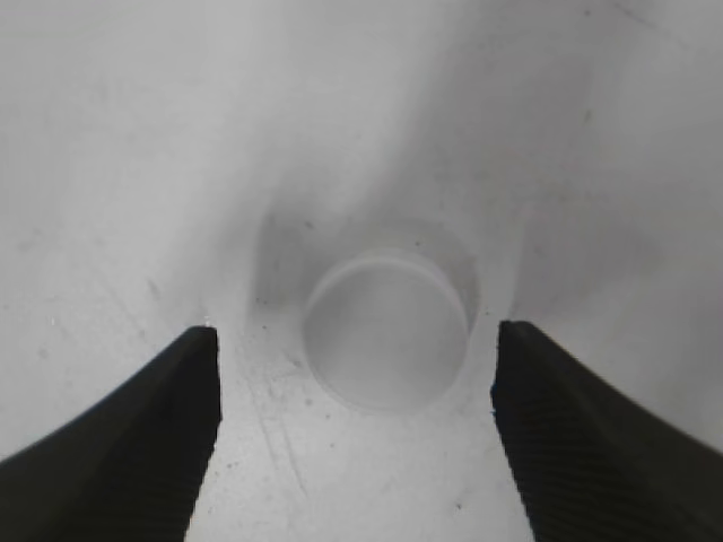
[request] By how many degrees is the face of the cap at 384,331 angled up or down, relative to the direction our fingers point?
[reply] 12° up
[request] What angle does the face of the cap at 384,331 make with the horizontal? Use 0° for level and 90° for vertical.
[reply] 1°
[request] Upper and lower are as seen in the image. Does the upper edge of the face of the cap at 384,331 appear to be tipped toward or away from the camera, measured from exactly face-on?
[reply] toward the camera
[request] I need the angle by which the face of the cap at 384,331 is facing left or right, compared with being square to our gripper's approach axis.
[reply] 7° left
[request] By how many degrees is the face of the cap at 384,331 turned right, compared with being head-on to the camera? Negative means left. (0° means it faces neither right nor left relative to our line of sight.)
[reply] -3
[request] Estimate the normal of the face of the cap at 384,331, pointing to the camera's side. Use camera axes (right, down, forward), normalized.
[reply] x=-0.09, y=0.25, z=-0.97
